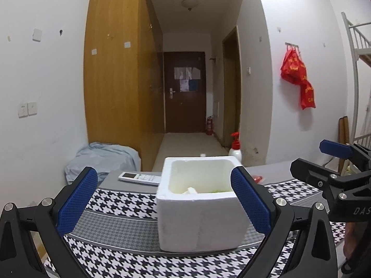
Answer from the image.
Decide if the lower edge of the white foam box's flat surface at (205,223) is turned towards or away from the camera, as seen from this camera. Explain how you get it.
Normal (right, down, forward): (0.03, 0.29, -0.96)
Result: away
